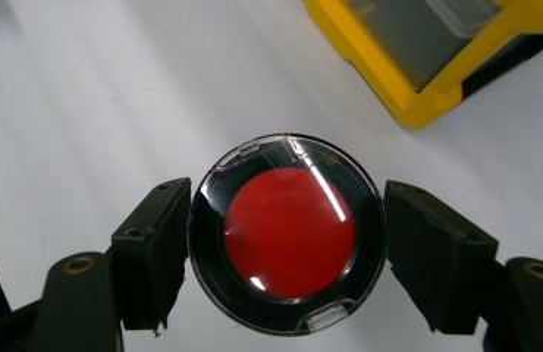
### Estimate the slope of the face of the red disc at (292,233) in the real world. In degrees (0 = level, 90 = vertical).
9 degrees

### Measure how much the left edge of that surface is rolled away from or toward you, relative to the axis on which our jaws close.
away from me by 2 degrees

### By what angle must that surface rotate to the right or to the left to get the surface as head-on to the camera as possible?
turn it to the left by 6 degrees

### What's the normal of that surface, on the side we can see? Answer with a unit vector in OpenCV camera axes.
x=0.03, y=-0.07, z=-1.00

